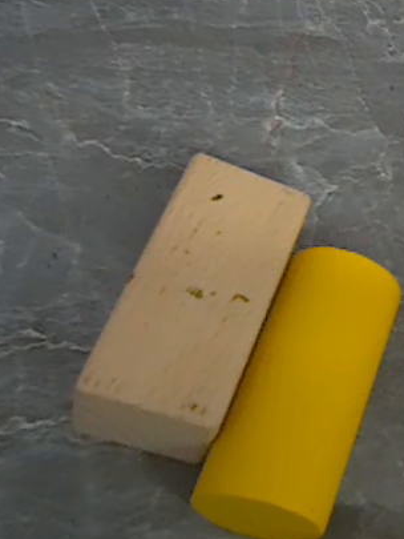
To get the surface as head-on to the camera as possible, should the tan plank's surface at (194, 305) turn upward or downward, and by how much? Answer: turn it 22° downward
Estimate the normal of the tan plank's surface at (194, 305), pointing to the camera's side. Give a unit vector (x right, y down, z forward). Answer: [0.08, -0.40, -0.91]
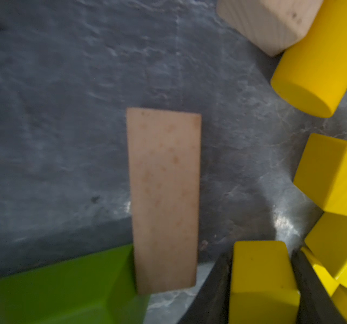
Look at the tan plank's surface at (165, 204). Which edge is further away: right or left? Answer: the left edge
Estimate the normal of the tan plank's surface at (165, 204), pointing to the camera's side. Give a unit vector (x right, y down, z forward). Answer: [-0.14, 0.27, -0.95]
